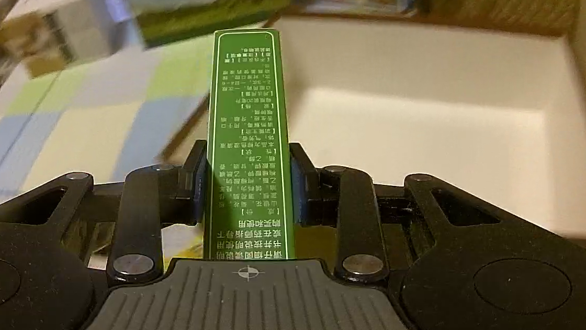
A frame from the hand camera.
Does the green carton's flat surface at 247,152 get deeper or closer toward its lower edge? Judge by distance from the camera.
closer
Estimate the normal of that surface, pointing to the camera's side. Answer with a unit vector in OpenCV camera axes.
(0.04, -0.47, -0.88)
